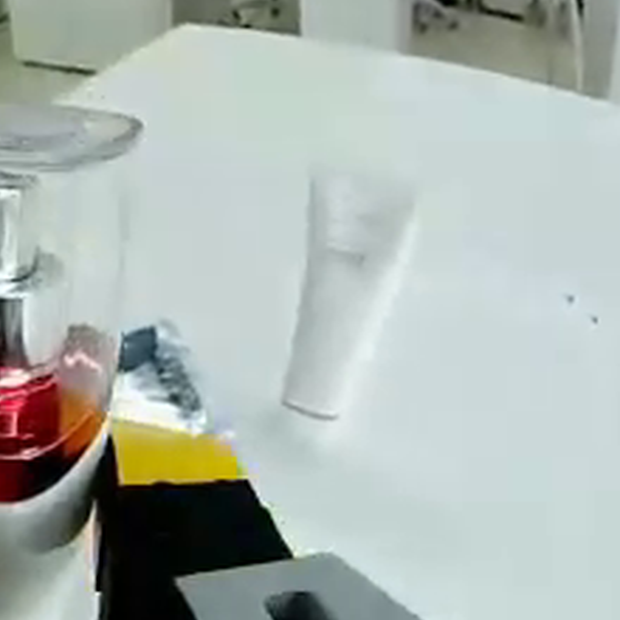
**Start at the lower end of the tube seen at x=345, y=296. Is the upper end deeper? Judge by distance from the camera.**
no

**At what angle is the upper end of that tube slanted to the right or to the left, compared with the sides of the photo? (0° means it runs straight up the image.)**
to the right by 14°

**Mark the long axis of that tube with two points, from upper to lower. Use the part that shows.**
x=370, y=173 and x=308, y=416

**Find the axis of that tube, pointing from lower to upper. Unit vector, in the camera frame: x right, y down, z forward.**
[0.17, -0.78, -0.61]

